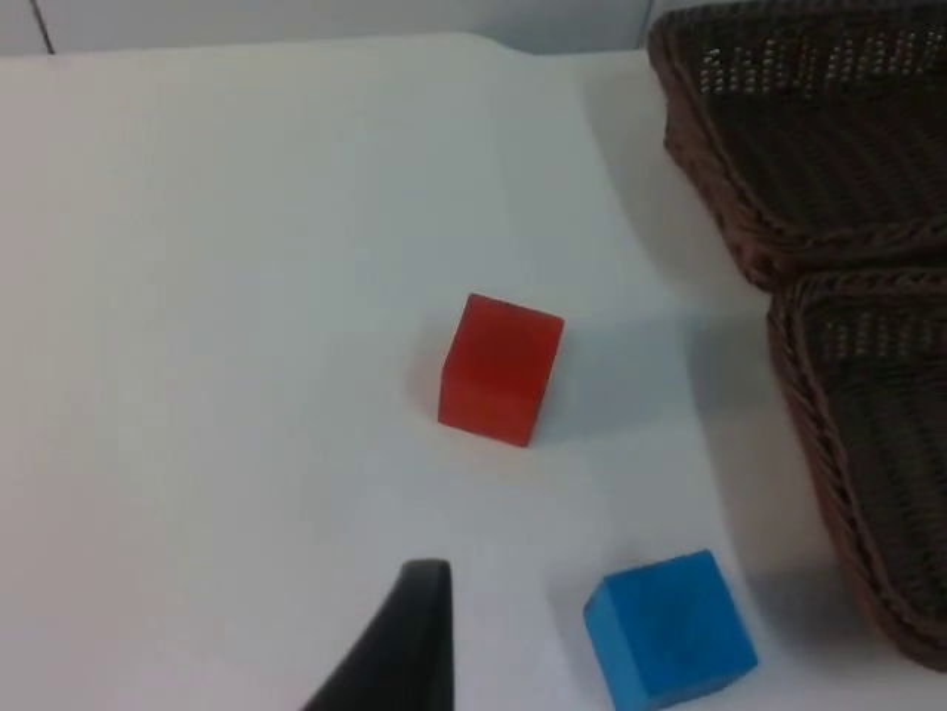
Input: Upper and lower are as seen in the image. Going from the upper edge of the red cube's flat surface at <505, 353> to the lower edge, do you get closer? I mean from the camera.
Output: yes
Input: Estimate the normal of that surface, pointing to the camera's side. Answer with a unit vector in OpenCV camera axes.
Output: x=0.08, y=-0.54, z=-0.84
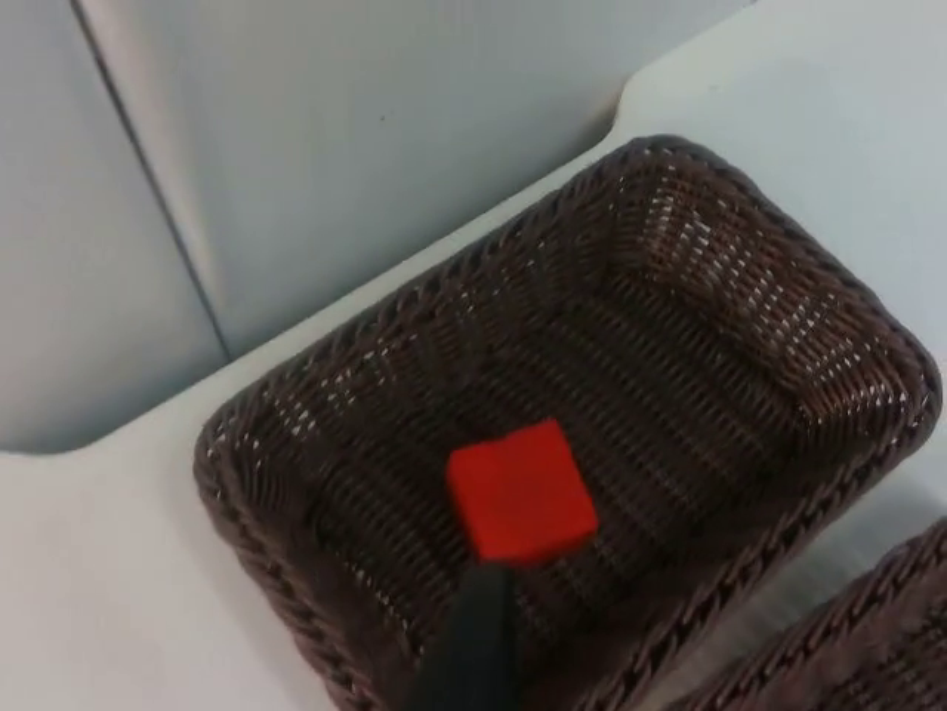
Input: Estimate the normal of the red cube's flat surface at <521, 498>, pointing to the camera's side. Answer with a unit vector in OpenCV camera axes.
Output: x=0.05, y=-0.41, z=-0.91
